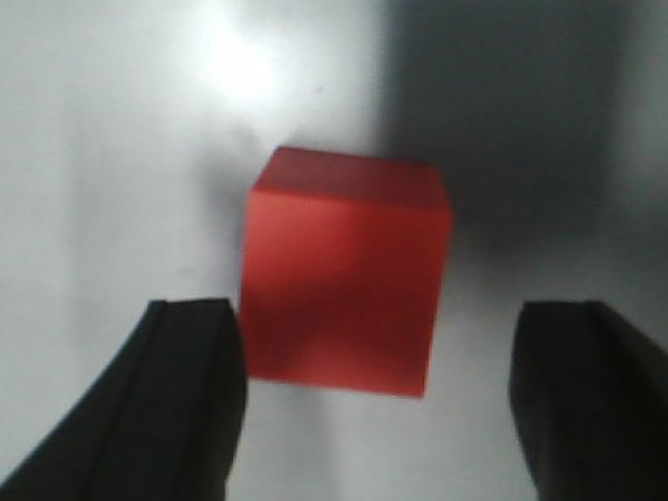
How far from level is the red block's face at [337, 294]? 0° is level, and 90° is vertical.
2°.
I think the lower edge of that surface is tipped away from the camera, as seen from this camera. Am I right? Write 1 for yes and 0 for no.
1
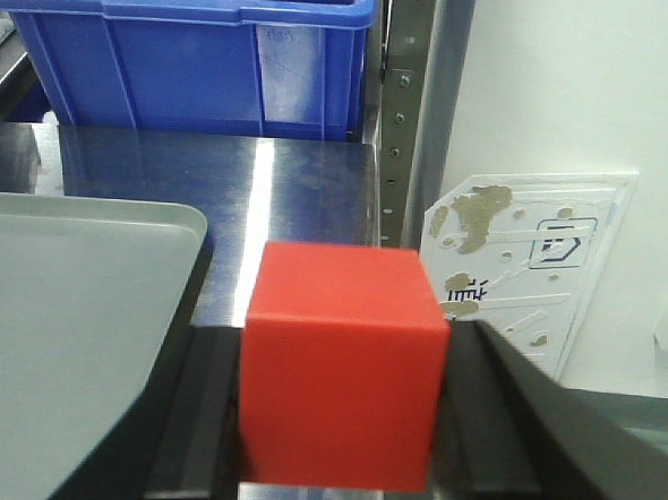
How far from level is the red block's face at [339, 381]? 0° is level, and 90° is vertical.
74°.
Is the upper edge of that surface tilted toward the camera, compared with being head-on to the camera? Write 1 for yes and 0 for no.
1
